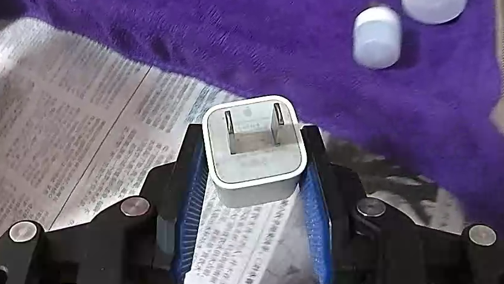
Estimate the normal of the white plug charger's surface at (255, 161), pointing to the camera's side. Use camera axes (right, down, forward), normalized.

x=-0.07, y=-0.35, z=-0.93

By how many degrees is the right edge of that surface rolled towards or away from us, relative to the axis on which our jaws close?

4° towards us

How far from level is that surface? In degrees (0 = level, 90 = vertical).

4°

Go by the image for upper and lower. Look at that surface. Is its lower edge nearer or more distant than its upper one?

nearer

